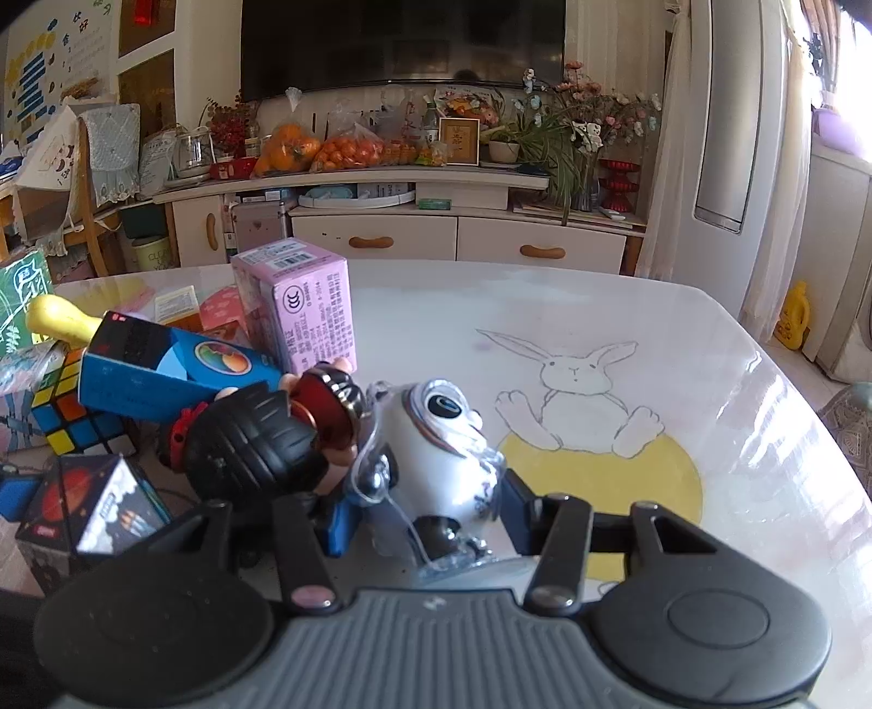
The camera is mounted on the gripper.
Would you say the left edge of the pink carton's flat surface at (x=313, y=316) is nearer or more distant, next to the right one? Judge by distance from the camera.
nearer
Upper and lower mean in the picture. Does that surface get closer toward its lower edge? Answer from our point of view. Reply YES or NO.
NO
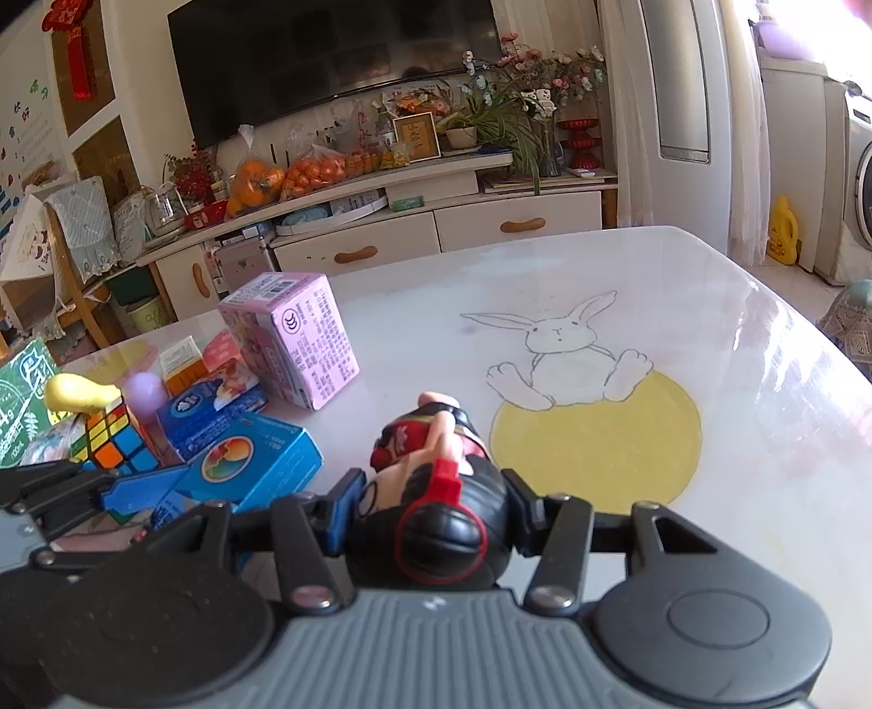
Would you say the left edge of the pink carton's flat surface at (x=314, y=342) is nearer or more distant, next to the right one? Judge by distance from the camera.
nearer
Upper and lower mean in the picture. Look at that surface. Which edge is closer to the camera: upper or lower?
the upper edge
